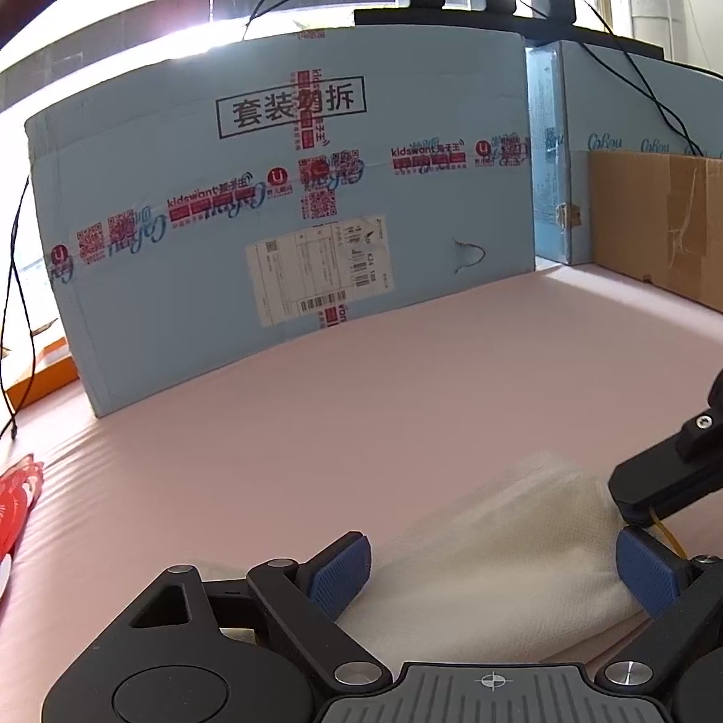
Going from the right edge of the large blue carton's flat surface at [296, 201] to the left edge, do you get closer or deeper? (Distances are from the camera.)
closer
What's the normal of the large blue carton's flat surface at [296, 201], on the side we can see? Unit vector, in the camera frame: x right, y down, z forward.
[0.32, 0.29, -0.90]
